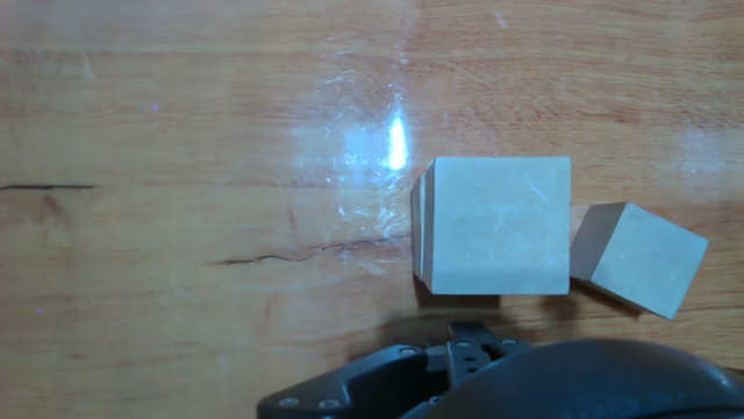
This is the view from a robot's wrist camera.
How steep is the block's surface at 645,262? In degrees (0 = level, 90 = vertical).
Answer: 1°
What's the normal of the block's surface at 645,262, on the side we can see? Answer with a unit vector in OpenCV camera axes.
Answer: (-0.01, -0.01, -1.00)
